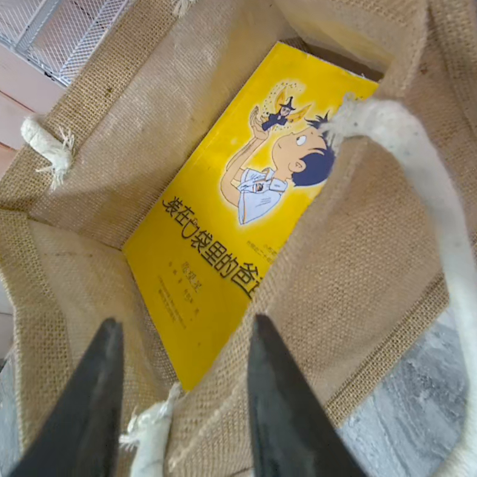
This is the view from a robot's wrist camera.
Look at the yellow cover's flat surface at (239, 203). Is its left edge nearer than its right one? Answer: No.
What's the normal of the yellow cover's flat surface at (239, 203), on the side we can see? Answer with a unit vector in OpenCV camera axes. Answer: [-0.54, -0.25, -0.80]
